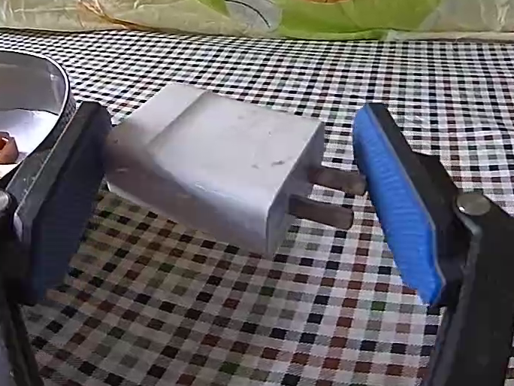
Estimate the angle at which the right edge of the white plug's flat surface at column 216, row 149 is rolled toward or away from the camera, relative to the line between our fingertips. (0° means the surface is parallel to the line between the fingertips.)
toward by 4 degrees
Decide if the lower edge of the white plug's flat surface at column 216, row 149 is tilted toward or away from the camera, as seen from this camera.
toward
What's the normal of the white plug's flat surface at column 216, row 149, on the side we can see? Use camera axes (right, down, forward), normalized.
[-0.03, -0.56, -0.83]
